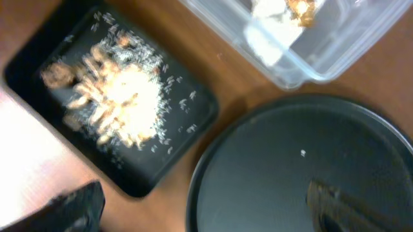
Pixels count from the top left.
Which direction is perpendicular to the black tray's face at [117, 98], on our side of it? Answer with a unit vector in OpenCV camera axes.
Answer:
[-0.02, -0.01, -1.00]
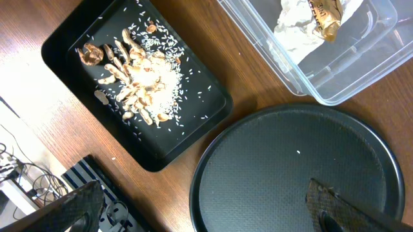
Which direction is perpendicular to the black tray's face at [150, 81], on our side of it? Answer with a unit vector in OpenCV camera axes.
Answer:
[-0.06, 0.18, -0.98]
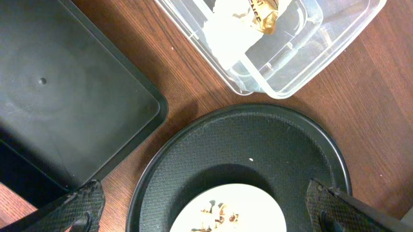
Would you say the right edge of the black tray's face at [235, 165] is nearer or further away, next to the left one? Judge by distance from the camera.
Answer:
further away
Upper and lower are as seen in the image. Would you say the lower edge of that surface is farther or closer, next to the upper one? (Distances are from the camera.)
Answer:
farther
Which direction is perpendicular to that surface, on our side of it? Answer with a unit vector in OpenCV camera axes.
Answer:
[0.22, 0.10, -0.97]
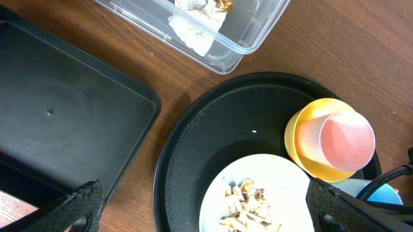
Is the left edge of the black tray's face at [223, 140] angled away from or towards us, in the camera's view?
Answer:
towards
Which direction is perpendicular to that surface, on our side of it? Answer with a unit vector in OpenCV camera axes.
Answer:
[0.16, -0.08, -0.98]
